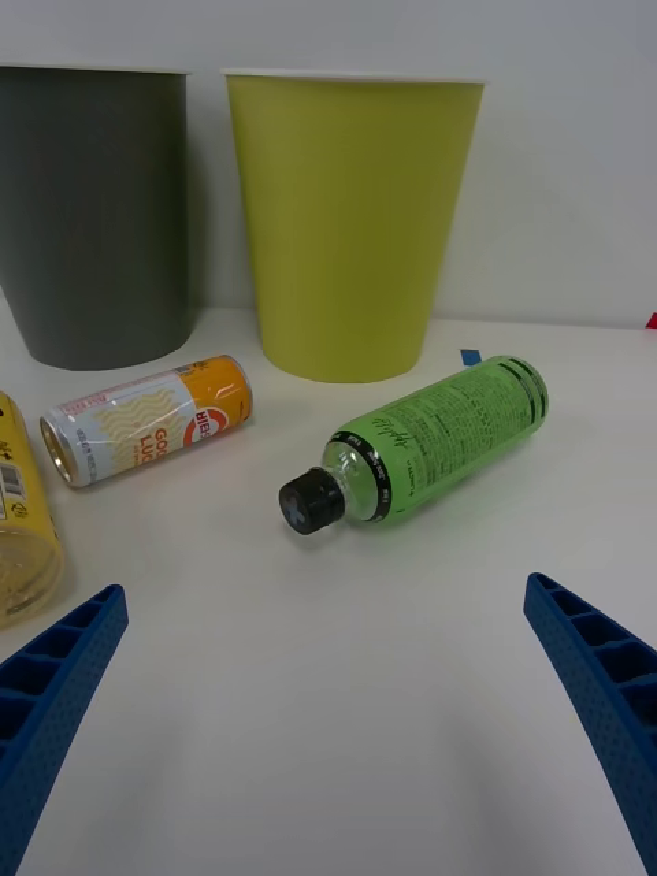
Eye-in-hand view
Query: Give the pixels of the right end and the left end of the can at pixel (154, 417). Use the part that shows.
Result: (247, 381) and (52, 458)
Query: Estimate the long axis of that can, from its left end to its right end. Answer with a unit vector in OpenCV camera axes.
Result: x=0.73, y=-0.38, z=0.57
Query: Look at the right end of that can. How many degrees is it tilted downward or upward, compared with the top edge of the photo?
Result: 22° up
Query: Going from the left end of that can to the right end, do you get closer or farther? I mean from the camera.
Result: farther
